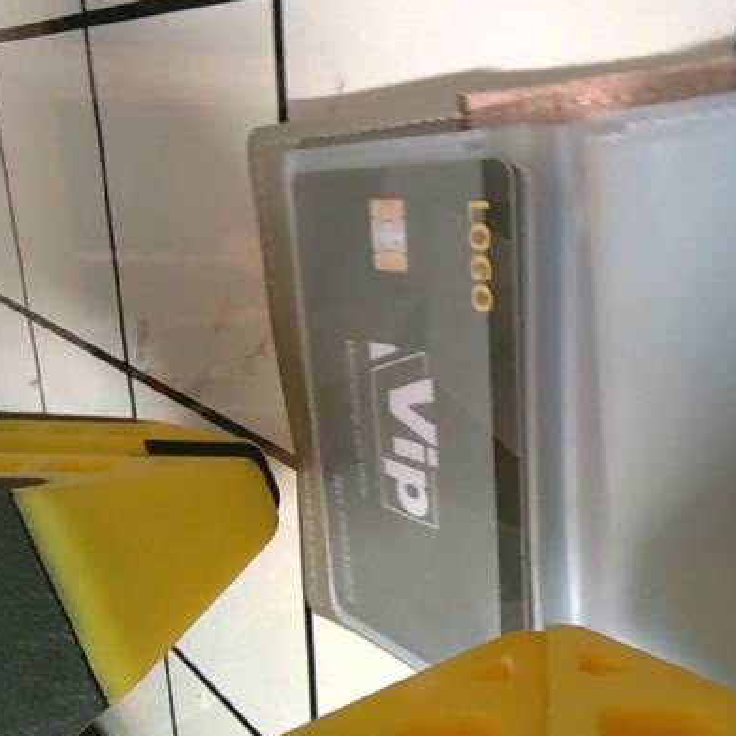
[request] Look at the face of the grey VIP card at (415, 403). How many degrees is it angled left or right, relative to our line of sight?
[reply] Left by 54 degrees
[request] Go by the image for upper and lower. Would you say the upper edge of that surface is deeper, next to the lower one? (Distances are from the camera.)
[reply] No
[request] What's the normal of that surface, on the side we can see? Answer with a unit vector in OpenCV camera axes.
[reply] x=-0.83, y=0.18, z=-0.53
